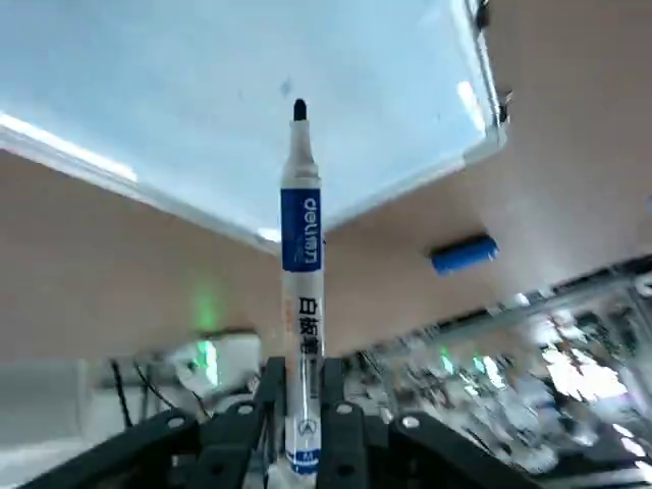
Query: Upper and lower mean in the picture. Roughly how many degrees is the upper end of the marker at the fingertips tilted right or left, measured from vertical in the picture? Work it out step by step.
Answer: Ends: upper (299, 99); lower (306, 474)
Result: 1° left
